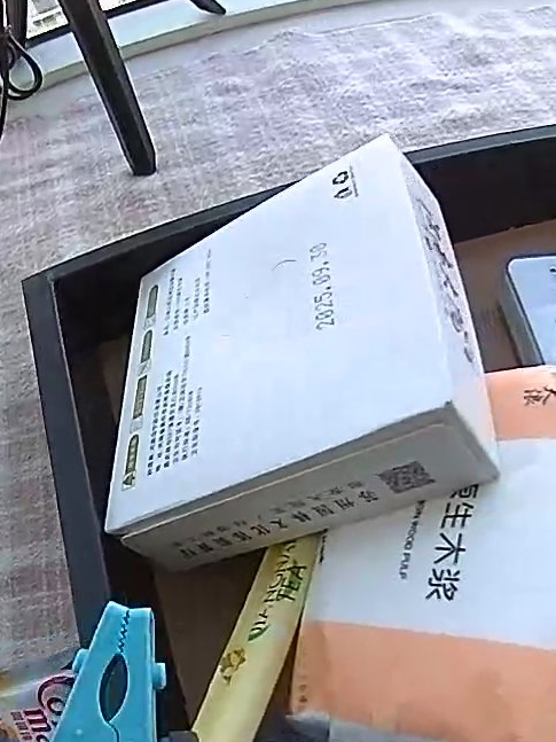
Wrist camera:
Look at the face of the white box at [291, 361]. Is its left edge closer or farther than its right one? Farther
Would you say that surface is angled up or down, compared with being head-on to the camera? Up
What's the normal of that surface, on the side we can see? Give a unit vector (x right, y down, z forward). x=-0.58, y=-0.53, z=-0.62
